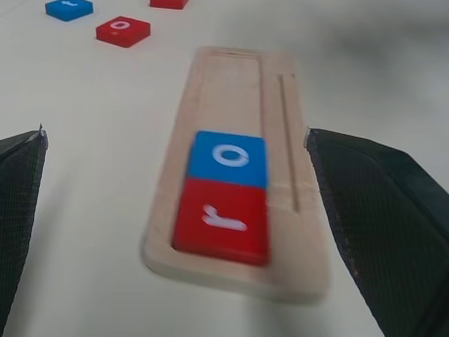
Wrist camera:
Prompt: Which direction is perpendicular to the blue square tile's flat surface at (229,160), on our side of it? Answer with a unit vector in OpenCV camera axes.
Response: [0.12, -0.73, -0.67]

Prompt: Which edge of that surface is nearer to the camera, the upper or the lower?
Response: The lower edge.

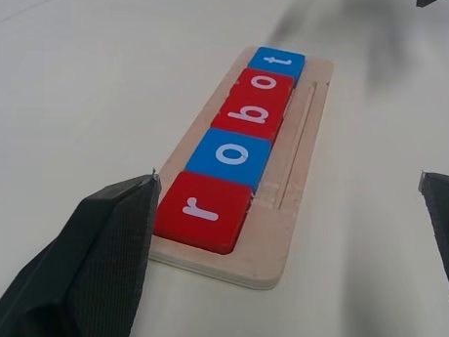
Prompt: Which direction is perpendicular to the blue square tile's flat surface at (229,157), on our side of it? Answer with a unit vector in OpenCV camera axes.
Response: [0.03, -0.73, -0.68]

